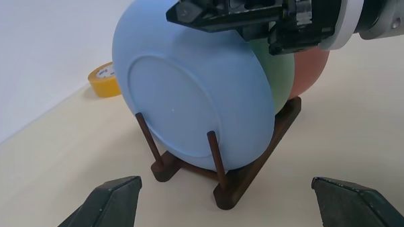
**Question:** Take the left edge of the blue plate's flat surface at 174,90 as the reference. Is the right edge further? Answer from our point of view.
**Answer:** no

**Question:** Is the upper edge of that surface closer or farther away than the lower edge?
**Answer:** closer

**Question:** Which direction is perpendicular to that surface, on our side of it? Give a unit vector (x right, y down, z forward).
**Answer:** [-0.59, 0.52, -0.62]

